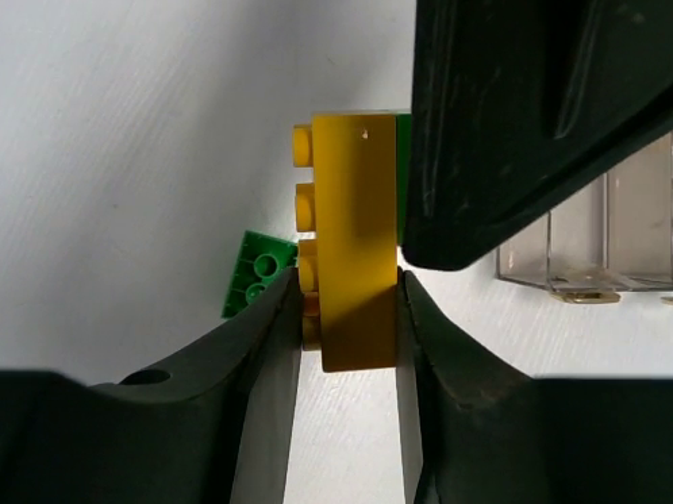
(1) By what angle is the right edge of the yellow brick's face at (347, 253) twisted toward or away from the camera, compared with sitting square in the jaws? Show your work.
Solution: Normal (right, down, forward): x=-0.01, y=0.31, z=-0.95
Line between the fingertips: x=1.00, y=0.01, z=-0.07
Result: 3 degrees away.
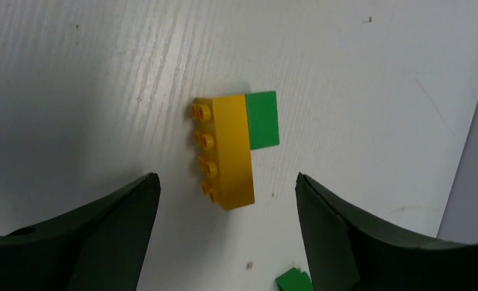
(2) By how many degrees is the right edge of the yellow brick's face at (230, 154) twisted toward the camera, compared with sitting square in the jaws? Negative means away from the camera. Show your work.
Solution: Normal (right, down, forward): x=0.38, y=0.16, z=-0.91
Line between the fingertips: x=1.00, y=0.01, z=0.00
Result: -23
